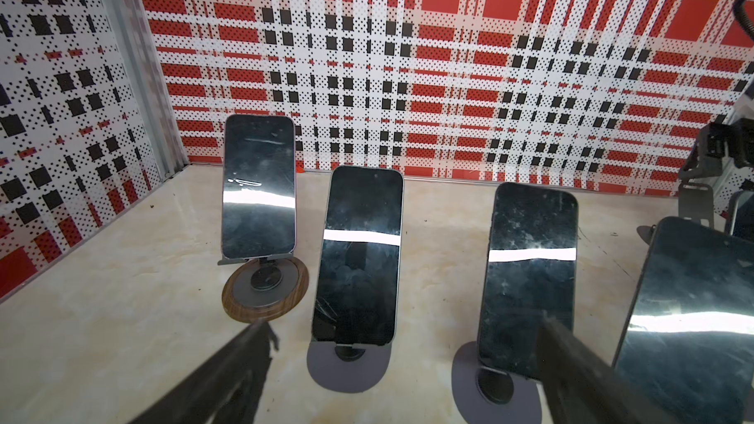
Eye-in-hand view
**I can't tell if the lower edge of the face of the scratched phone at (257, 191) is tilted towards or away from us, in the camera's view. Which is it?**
towards

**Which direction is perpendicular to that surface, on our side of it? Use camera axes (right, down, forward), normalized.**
(0.18, -0.07, -0.98)

